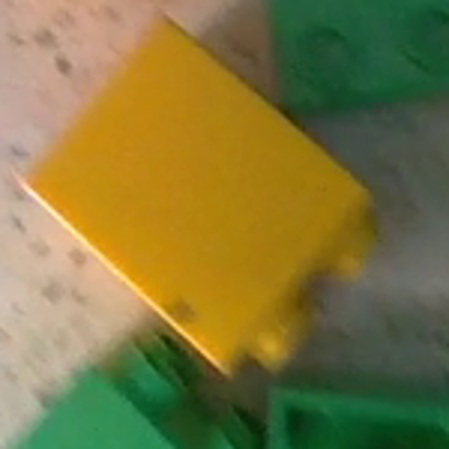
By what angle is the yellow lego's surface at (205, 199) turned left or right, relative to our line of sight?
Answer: 7° left
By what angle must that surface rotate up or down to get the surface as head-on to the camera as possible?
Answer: Turn it 1° up
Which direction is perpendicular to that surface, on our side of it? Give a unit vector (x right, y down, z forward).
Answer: [-0.10, 0.04, -0.99]
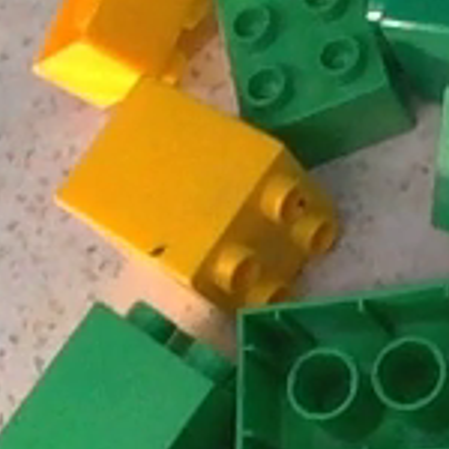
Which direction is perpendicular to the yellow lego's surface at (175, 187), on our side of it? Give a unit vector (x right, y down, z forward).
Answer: [-0.40, -0.42, -0.82]
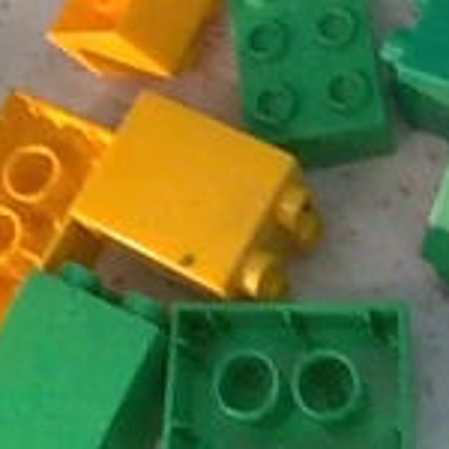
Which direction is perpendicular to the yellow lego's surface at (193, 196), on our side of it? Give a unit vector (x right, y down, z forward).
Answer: [-0.22, -0.32, -0.92]
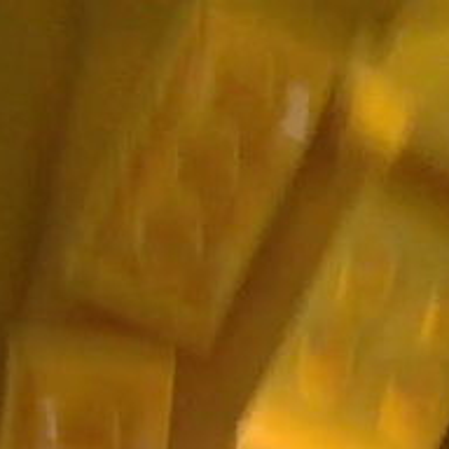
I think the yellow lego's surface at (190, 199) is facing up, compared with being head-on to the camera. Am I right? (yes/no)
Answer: Yes
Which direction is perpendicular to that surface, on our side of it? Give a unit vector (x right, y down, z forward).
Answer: [0.06, -0.41, -0.91]
